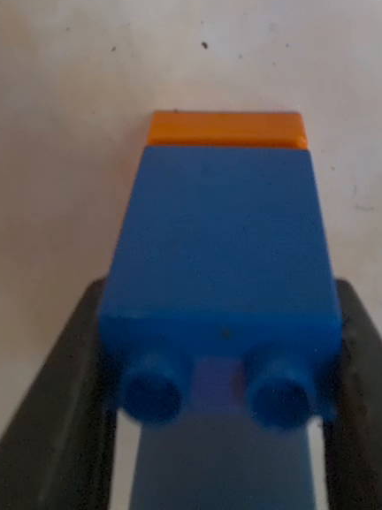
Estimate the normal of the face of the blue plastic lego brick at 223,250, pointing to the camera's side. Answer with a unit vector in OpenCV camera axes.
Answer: (-0.01, -0.81, -0.59)
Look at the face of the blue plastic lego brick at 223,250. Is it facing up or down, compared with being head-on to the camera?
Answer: up
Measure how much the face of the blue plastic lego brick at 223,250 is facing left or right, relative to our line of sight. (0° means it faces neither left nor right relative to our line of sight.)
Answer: right by 1°
